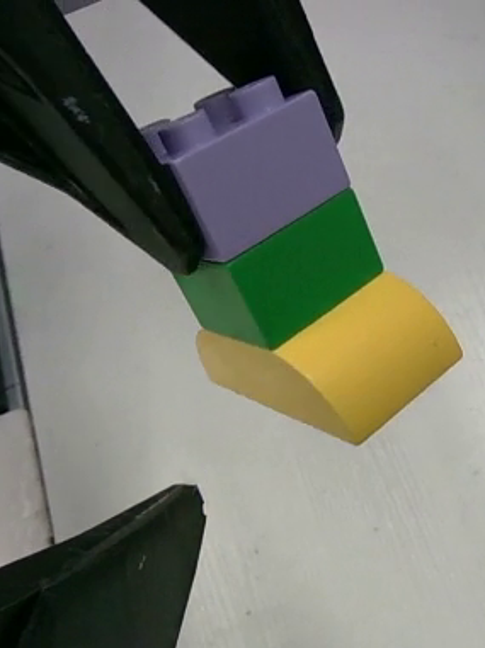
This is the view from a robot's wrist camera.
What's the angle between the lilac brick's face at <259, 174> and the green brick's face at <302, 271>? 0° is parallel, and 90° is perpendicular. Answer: 1°
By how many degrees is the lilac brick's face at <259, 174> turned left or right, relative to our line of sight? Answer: 27° right
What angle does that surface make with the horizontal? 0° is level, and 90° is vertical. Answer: 56°
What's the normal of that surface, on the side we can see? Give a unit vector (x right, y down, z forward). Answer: (0.43, 0.13, -0.89)
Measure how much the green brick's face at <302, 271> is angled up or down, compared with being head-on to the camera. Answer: 4° down
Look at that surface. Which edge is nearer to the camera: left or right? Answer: Left
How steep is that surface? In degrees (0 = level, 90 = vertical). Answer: 55°
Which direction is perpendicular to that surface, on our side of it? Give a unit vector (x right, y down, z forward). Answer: (0.42, 0.12, -0.90)
